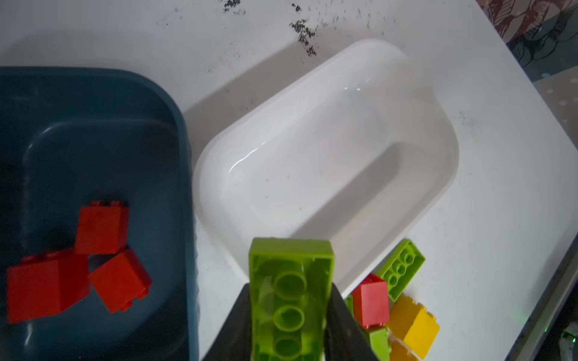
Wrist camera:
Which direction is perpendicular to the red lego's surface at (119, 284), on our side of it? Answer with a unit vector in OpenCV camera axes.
x=0.18, y=-0.04, z=-0.98

